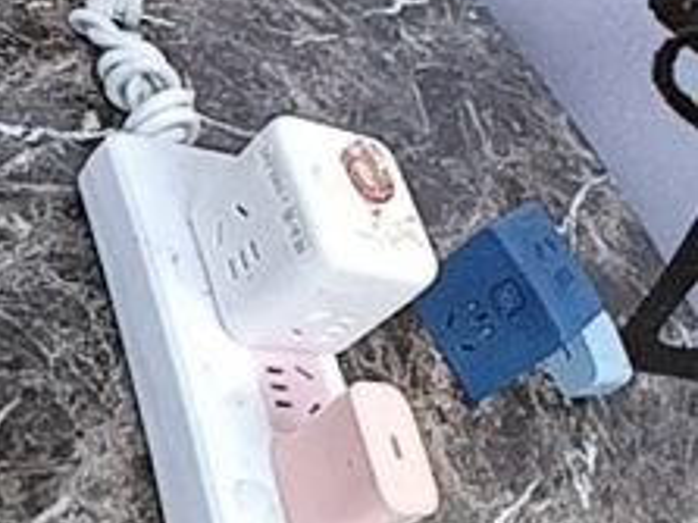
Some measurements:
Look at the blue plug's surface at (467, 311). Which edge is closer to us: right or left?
Right
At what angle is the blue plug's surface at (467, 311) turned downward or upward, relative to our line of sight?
Down by 17 deg
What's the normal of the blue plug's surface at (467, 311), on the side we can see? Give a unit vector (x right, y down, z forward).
(-0.53, 0.24, -0.82)
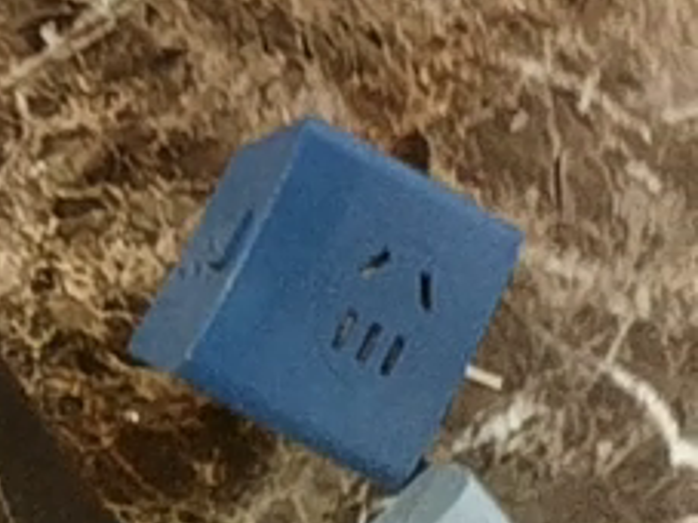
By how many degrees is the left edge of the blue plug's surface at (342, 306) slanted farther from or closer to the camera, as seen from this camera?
Closer by 22 deg
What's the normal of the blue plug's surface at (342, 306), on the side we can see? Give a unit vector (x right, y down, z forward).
(0.38, -0.02, -0.93)
